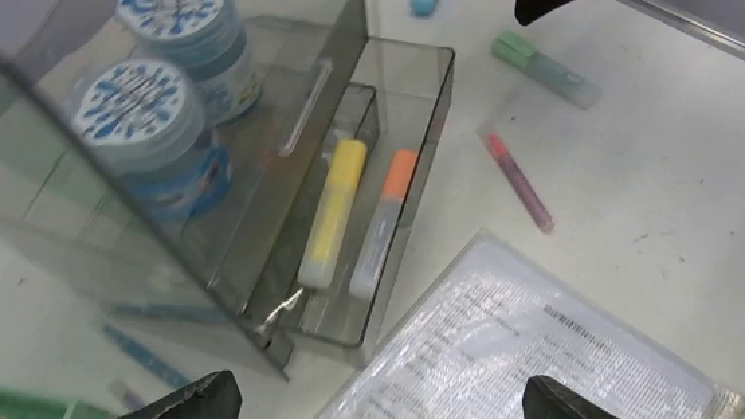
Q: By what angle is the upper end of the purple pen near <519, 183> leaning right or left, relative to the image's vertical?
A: Left by 33 degrees
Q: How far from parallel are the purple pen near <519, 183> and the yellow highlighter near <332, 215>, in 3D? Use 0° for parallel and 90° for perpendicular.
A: 37 degrees
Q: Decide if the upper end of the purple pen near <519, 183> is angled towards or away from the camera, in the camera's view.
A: Away from the camera
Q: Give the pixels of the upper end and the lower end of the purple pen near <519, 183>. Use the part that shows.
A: <487, 134> and <550, 231>
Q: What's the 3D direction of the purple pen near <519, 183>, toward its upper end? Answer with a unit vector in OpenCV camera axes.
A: [-0.38, -0.75, 0.53]
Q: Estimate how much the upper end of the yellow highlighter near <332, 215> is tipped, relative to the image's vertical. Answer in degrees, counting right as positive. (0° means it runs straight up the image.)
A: 17
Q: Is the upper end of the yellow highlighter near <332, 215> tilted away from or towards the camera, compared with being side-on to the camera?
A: Away from the camera
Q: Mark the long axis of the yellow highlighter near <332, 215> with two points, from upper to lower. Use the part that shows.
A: <355, 139> and <311, 288>
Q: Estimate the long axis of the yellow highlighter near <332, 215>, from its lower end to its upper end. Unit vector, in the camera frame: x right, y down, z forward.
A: [0.24, -0.85, 0.47]
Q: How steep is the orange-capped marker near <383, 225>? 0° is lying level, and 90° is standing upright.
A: 4 degrees
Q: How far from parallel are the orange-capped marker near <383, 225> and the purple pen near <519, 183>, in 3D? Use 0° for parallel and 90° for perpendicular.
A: 40 degrees
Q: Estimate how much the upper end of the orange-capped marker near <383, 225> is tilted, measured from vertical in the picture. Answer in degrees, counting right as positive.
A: 18
